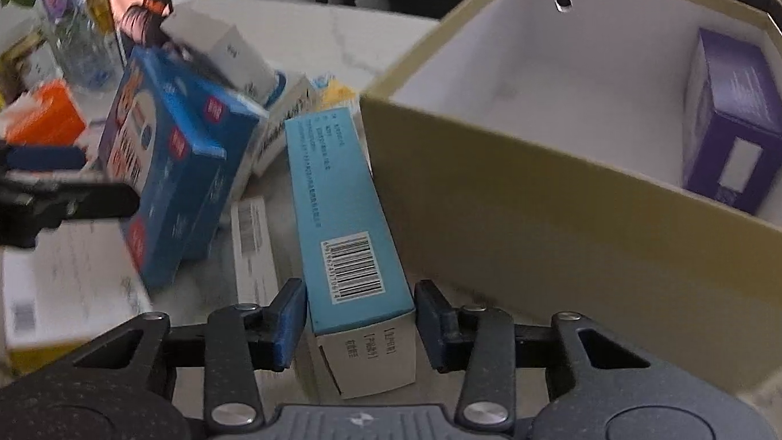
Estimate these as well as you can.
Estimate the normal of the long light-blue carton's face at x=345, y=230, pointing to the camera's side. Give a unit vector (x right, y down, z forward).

x=-0.06, y=-0.68, z=-0.73

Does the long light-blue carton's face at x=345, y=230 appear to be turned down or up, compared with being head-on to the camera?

up

